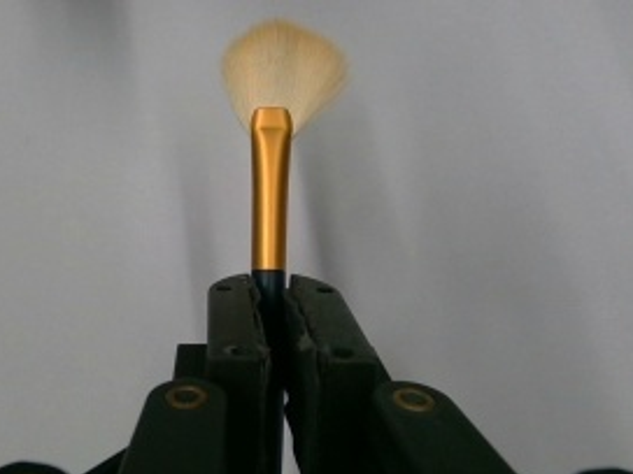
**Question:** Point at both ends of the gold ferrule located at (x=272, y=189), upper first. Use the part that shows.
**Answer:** (x=271, y=107) and (x=273, y=268)

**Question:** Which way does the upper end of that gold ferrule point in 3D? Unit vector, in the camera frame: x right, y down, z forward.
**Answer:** [-0.01, -1.00, 0.03]

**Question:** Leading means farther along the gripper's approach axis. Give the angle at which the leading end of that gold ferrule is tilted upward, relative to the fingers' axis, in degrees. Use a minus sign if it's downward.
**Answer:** 75

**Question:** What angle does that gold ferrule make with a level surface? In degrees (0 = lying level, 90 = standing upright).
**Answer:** 19 degrees

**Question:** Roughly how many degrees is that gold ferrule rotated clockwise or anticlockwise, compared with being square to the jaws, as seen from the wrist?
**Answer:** Anticlockwise by 1 degree

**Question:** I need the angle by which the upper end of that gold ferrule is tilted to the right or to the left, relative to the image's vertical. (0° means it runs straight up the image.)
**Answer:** Left by 1 degree

